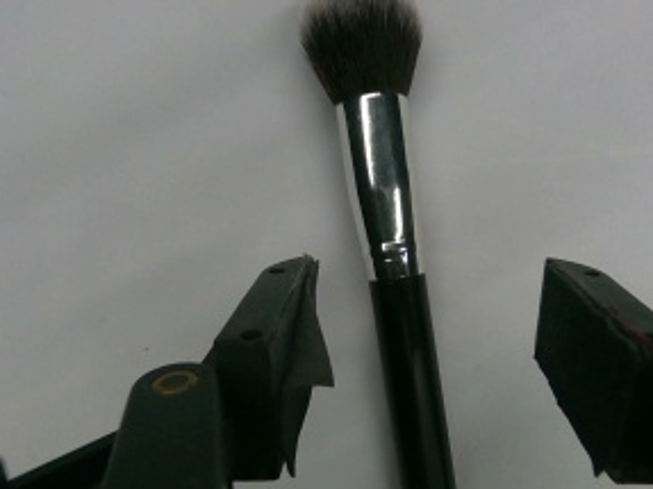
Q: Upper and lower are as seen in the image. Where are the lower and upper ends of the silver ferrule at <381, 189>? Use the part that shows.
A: <393, 279> and <368, 94>
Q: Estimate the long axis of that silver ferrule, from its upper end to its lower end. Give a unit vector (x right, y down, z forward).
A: x=0.14, y=0.99, z=0.00
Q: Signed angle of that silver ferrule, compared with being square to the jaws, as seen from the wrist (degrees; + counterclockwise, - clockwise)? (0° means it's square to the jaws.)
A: 8
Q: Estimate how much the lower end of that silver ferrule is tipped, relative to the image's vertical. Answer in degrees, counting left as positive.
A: -8
